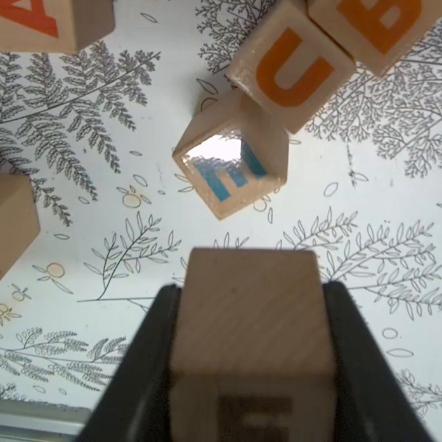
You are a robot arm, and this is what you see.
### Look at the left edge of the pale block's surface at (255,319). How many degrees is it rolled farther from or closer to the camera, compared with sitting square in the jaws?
0°

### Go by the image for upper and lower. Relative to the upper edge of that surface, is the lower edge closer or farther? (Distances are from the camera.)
closer

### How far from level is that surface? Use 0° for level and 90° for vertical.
80°

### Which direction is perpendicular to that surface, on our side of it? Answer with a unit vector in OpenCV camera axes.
x=-0.02, y=-0.69, z=-0.72

